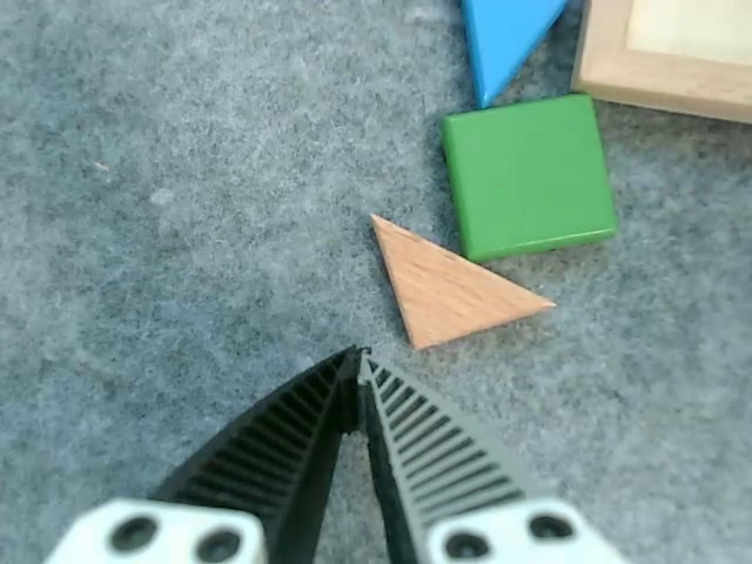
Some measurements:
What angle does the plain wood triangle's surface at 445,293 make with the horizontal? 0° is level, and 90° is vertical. 1 deg.
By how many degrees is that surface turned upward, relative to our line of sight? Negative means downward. 3
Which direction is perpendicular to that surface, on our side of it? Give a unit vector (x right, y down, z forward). x=-0.07, y=-0.07, z=-1.00
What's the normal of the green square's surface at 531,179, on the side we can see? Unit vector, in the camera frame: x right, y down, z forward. x=-0.03, y=-0.09, z=-1.00
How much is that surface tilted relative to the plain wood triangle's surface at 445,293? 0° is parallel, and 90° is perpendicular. 3 deg.
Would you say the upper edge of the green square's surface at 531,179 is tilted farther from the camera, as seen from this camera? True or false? True.
